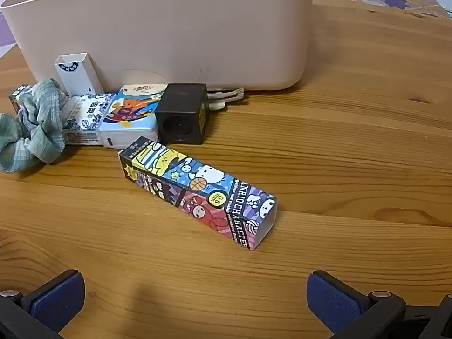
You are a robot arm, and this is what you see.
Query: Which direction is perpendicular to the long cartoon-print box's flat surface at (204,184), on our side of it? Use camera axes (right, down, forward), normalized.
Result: x=-0.07, y=-0.68, z=-0.73
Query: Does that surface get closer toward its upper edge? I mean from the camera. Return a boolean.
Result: false
